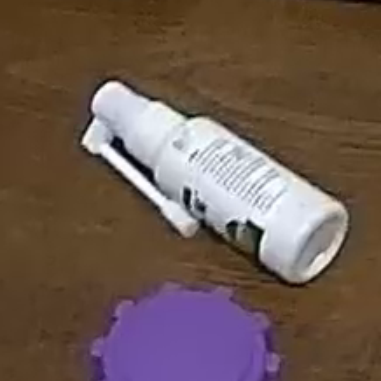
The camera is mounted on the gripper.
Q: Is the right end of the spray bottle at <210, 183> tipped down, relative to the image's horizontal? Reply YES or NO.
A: YES
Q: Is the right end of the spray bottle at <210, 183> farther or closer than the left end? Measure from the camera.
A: Closer
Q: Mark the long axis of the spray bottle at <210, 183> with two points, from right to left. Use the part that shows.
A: <334, 260> and <87, 103>
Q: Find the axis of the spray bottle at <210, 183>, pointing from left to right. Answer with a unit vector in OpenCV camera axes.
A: [0.67, 0.44, -0.60]
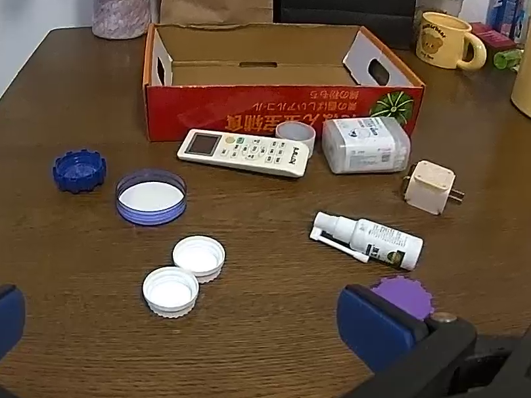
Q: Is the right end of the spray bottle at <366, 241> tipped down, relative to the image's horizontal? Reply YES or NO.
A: YES
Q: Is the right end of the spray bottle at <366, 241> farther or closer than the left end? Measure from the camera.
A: Closer
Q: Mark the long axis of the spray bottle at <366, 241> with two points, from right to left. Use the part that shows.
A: <419, 258> and <311, 224>
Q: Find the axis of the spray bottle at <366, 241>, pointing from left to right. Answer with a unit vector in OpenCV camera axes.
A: [0.88, 0.28, -0.39]
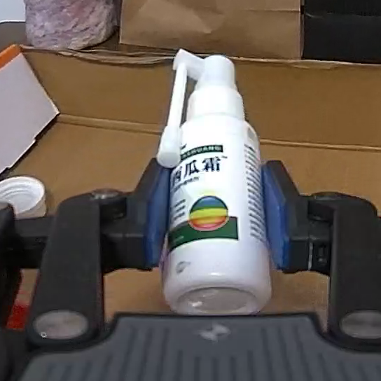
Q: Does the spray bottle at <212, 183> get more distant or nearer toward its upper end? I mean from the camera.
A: More distant
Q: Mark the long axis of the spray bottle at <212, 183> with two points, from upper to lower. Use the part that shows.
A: <205, 49> and <220, 315>
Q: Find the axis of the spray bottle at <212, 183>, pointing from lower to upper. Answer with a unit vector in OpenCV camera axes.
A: [-0.01, -0.73, 0.68]
